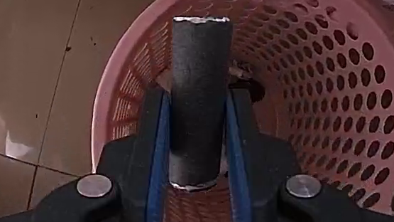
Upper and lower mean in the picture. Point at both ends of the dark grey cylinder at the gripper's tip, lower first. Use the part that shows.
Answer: (190,190) and (203,17)
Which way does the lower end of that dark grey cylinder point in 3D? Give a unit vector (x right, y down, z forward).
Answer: x=-0.07, y=0.96, z=0.26
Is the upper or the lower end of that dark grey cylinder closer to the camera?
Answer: upper
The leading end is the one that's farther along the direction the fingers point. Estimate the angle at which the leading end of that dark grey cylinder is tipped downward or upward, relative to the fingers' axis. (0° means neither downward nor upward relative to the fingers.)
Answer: 74 degrees up
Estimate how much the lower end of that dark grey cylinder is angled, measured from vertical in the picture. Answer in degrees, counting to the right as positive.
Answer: -4
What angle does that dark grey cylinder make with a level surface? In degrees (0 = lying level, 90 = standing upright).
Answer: 14 degrees
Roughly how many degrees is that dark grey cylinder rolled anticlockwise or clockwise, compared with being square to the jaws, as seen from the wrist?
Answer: 4 degrees clockwise
